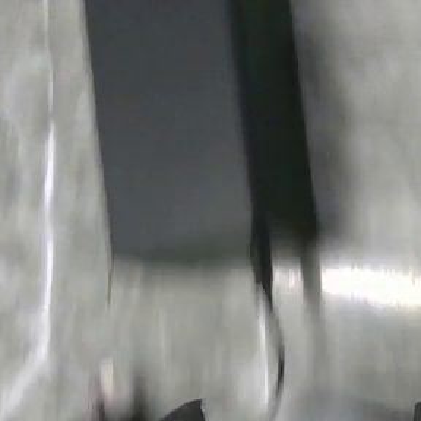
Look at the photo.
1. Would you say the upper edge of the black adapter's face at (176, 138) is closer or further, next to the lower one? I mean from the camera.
Further
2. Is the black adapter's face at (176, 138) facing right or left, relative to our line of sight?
Left
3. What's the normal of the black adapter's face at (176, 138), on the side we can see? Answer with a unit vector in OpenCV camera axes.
[-0.59, -0.17, -0.79]
